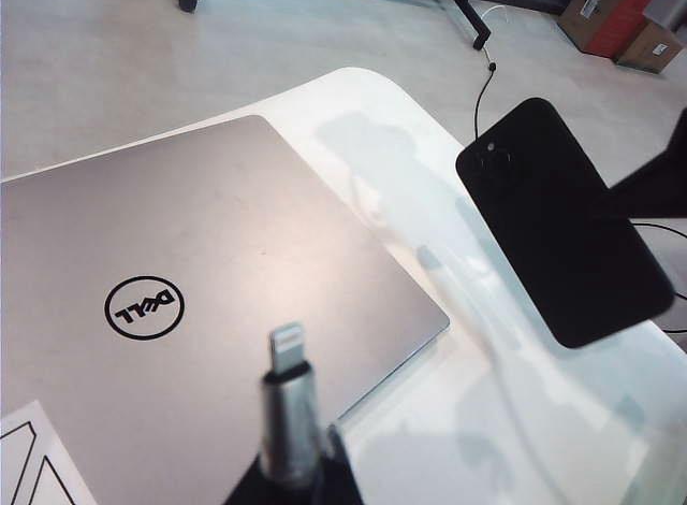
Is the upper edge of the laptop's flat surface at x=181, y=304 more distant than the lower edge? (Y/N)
Y
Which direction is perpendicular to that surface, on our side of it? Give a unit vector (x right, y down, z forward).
x=0.32, y=-0.57, z=-0.75
